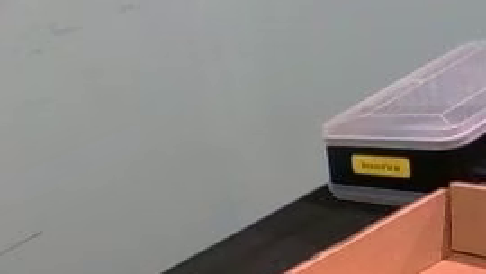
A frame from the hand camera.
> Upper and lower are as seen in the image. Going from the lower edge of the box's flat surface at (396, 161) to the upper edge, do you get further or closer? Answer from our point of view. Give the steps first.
Normal (right, down, forward): [-0.64, 0.42, -0.64]
Result: closer
